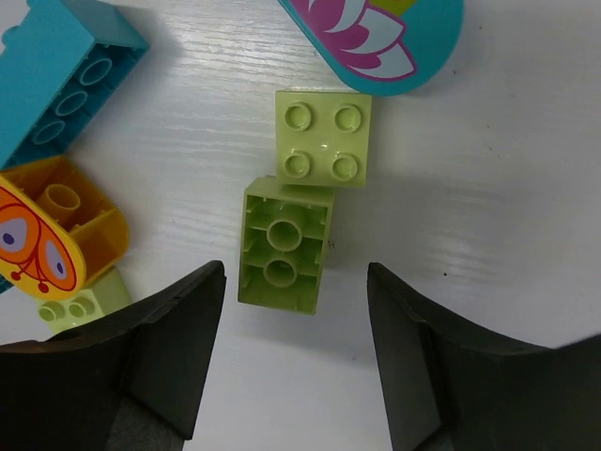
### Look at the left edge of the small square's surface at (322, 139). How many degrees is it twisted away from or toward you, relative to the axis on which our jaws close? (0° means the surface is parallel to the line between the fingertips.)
Away by 5 degrees.

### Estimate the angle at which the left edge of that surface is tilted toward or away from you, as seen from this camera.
Away by 4 degrees.

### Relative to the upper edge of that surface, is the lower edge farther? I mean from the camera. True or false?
True.

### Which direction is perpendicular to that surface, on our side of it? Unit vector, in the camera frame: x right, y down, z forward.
[-0.12, 0.40, -0.91]

